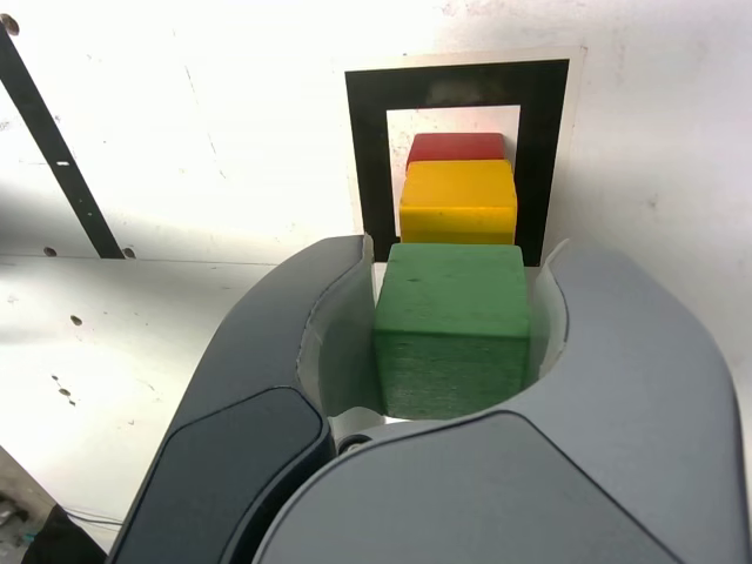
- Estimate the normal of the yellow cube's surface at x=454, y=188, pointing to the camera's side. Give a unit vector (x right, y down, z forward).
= x=-0.10, y=-0.78, z=-0.62
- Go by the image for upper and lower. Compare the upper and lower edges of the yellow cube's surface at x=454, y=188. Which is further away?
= upper
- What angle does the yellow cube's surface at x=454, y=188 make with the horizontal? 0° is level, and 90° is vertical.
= 88°
